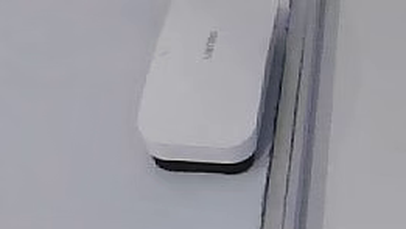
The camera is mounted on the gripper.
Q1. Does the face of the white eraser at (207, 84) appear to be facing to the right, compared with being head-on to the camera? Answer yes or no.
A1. No

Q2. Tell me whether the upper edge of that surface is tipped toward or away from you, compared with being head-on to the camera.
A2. Away from me

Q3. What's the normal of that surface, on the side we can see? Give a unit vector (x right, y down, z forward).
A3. (-0.15, -0.70, -0.70)

